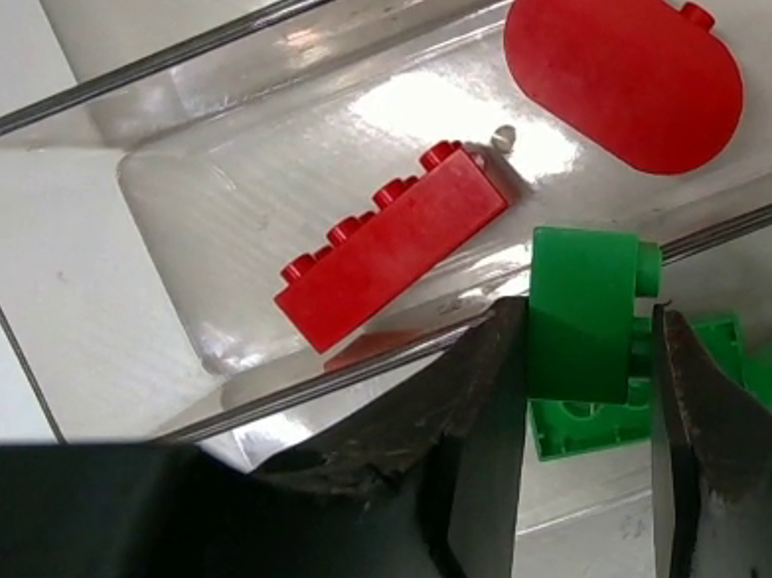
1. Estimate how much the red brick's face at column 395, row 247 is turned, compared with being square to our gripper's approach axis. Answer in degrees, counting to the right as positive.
1
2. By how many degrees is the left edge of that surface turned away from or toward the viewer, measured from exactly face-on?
away by 16 degrees
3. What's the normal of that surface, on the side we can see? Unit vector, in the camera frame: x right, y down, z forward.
x=-0.28, y=0.19, z=-0.94
